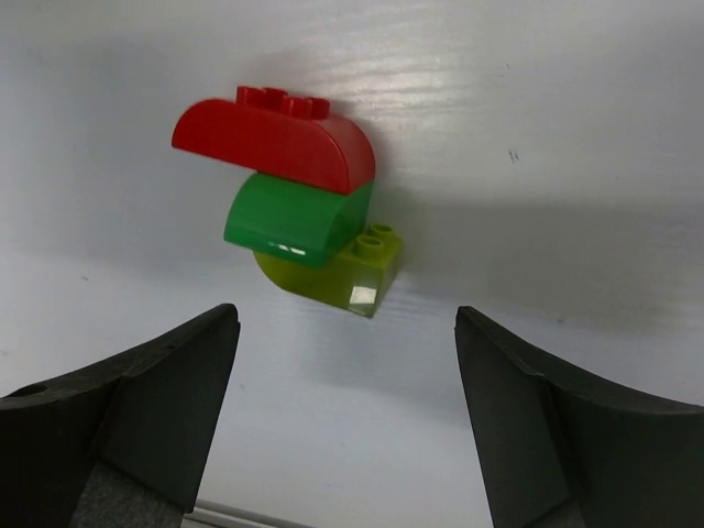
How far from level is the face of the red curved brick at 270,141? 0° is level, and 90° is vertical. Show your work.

Normal (right, down, forward): (-0.29, 0.23, -0.93)
Up: (-0.30, 0.34, -0.89)
Result: 7 degrees.

